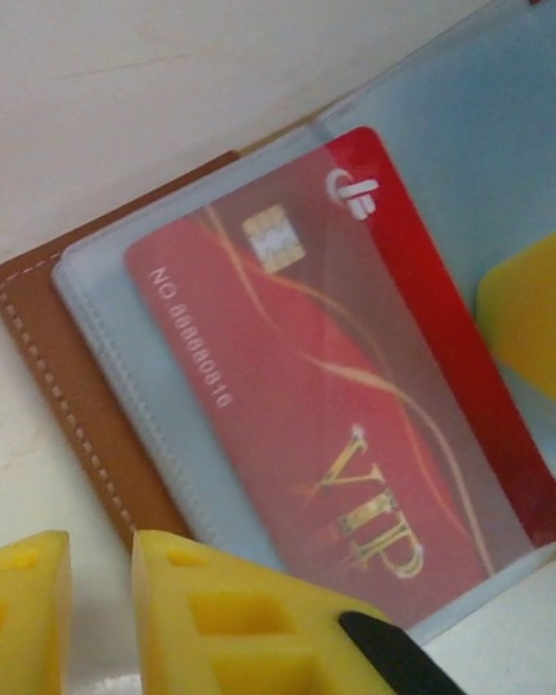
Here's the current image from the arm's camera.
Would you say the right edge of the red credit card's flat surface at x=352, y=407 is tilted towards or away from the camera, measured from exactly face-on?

Away

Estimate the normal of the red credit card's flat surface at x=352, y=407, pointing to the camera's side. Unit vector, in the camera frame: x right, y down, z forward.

[0.38, -0.03, -0.92]

